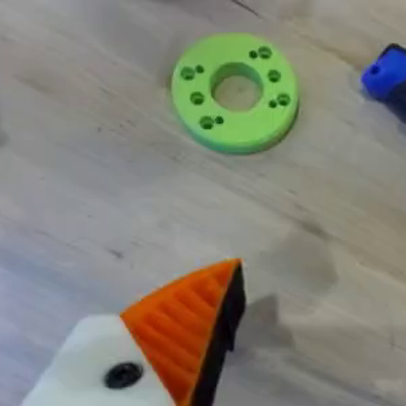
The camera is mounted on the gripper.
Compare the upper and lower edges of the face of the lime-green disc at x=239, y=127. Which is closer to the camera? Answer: lower
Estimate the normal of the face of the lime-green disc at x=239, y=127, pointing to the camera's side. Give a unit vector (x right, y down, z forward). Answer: x=-0.09, y=-0.23, z=-0.97
